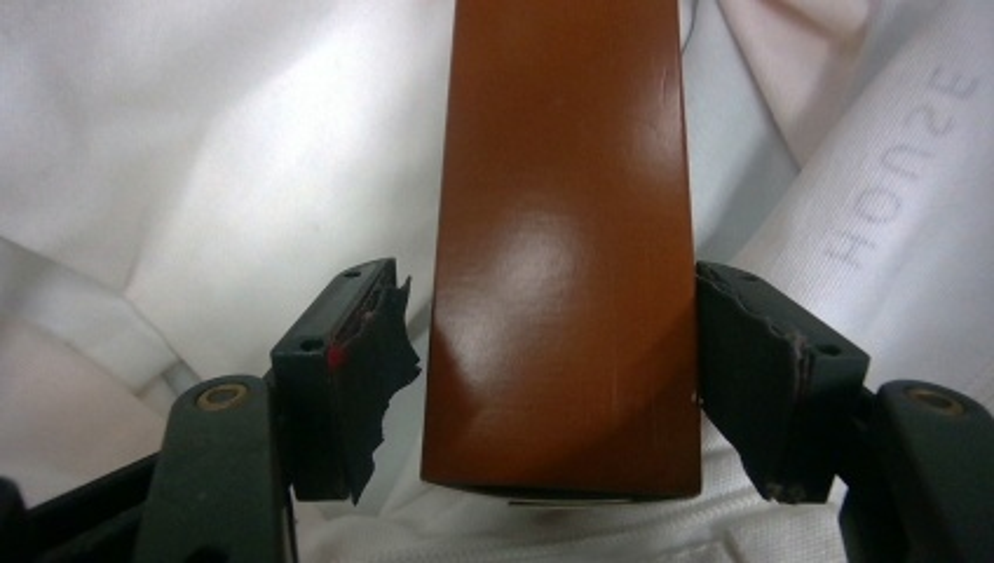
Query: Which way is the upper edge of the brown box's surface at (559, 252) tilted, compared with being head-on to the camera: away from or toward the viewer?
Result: Away from the viewer
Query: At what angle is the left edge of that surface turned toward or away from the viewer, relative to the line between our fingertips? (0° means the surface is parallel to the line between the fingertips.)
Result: 3° away from the viewer
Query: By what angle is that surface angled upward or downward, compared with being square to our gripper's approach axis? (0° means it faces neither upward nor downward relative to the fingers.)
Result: 33° upward
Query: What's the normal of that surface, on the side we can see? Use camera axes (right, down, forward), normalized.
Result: (-0.05, -0.25, -0.97)
